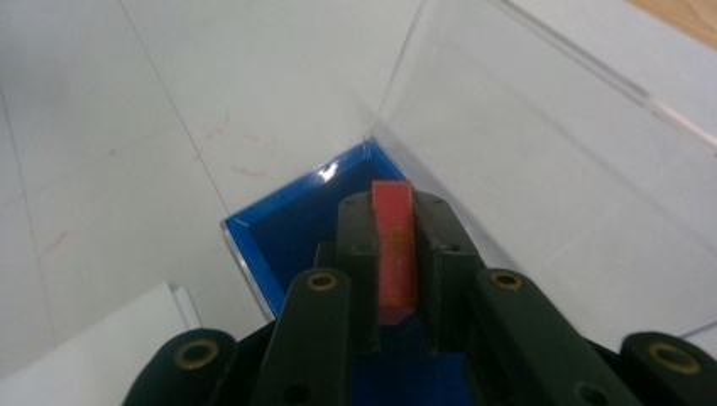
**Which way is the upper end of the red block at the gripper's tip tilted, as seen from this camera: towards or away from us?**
Away.

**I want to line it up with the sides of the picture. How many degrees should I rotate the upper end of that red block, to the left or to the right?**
Turn it right by 4 degrees.

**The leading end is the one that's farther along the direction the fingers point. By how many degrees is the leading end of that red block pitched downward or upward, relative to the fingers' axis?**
Up by 43 degrees.

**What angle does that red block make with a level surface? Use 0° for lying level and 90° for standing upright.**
0 degrees.

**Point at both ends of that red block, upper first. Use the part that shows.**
(392, 180) and (401, 323)

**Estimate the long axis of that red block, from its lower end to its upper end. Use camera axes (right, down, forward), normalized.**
x=-0.01, y=-0.88, z=0.48

